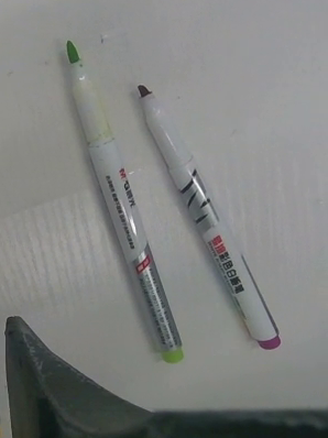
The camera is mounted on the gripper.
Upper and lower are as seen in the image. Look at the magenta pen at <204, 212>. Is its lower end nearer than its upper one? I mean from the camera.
No
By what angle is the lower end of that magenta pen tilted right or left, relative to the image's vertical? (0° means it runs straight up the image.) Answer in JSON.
{"direction": "right", "degrees": 27}
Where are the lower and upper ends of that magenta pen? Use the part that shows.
<272, 349> and <140, 85>
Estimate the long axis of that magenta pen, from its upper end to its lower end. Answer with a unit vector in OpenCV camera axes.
(0.41, 0.80, 0.43)
